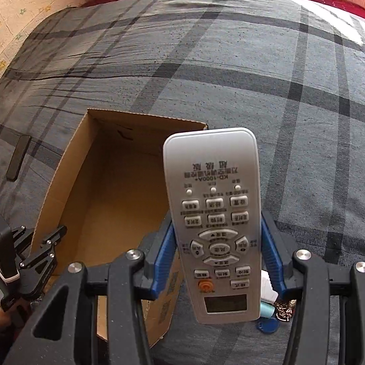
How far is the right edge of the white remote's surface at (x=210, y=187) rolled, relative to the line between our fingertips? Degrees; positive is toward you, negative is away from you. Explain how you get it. Normal (right, down, forward): (-0.22, 0.13, -0.97)
Line between the fingertips: (0.98, 0.01, -0.17)
Result: 3
